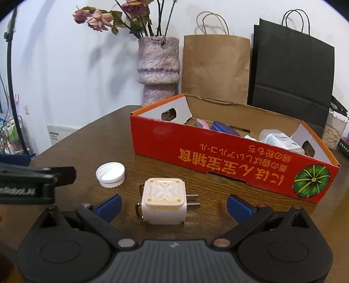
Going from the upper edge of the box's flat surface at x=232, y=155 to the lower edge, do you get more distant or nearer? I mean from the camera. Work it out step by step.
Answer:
Normal (right, down, forward): (-0.42, 0.44, -0.79)
Result: More distant
